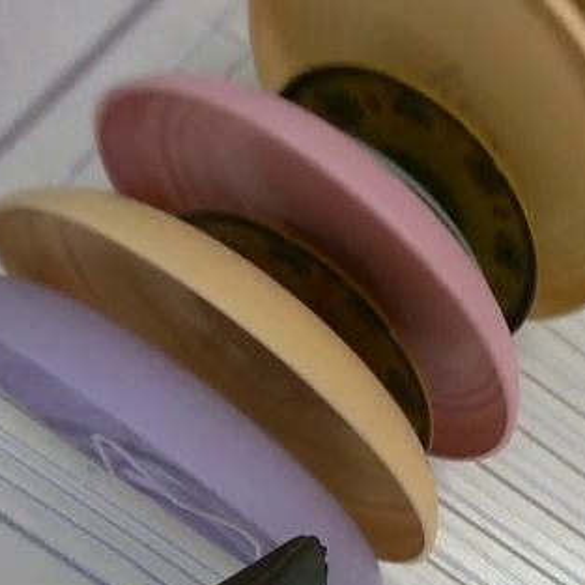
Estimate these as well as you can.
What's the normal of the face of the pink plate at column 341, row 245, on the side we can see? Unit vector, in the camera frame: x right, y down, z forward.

(-0.61, 0.71, -0.34)

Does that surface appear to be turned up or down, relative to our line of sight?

Down.

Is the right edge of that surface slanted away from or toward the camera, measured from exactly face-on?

Toward.

